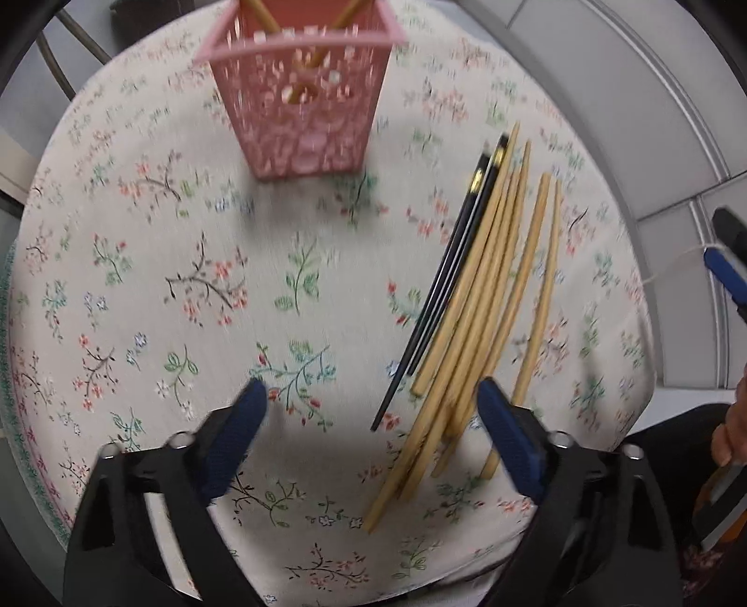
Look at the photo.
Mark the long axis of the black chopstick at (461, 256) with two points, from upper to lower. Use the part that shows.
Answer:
(506, 135) and (408, 376)
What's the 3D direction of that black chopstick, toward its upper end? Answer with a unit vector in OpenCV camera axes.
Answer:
[0.44, -0.88, 0.16]
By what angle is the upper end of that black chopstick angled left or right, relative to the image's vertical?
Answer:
22° right
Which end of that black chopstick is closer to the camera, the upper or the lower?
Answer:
The lower end
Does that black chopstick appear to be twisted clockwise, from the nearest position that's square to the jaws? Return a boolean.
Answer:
True
